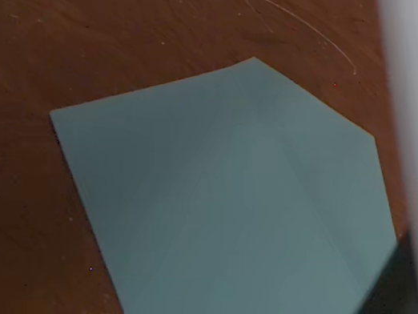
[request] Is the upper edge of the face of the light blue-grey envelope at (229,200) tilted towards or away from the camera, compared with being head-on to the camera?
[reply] Away
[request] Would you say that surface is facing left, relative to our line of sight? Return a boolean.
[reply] False
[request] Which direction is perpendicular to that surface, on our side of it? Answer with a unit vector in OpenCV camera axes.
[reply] (0.28, -0.60, -0.75)
